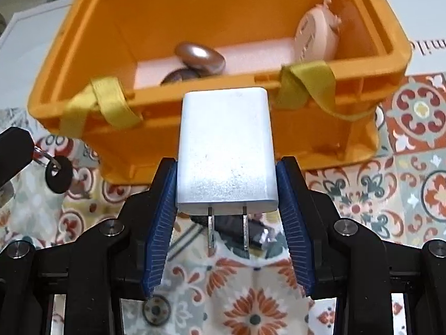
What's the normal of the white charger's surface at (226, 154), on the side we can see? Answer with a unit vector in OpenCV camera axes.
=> x=-0.08, y=-0.34, z=-0.94
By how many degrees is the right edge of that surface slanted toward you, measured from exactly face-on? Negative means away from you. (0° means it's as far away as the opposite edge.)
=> 4
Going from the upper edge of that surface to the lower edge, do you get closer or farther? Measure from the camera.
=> closer
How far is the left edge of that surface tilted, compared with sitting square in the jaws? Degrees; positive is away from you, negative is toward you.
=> 4
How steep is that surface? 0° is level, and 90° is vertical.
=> 9°
